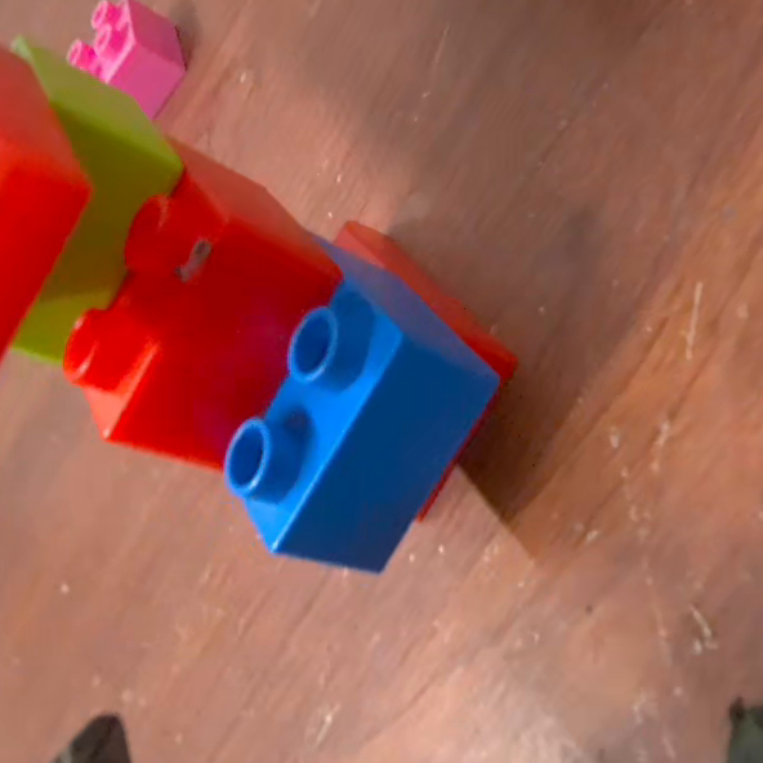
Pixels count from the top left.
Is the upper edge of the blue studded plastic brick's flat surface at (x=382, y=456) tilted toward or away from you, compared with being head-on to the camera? Toward me
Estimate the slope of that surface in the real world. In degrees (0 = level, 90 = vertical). 88 deg
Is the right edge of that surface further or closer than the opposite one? Further
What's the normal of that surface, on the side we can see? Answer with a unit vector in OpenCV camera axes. x=0.45, y=0.47, z=-0.76
